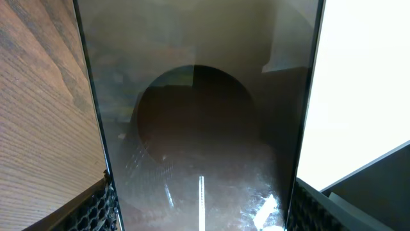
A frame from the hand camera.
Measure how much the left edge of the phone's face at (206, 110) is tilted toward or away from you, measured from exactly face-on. away by 2°
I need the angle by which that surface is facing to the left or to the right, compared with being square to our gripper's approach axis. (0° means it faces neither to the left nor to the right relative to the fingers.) left by 2°
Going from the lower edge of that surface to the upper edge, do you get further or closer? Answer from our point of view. closer
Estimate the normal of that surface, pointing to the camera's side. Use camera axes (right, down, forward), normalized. x=-0.04, y=0.30, z=-0.95
